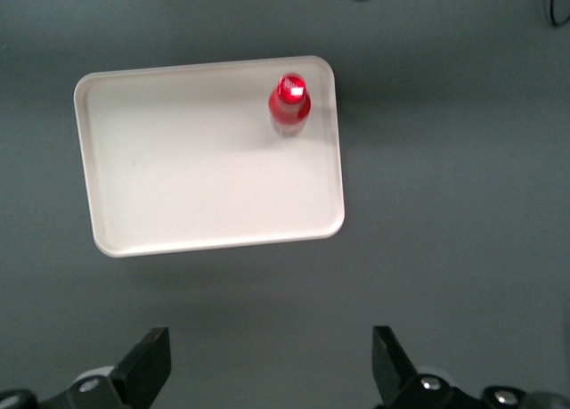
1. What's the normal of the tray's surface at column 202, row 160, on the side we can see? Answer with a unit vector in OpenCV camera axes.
(0.04, 0.07, -1.00)
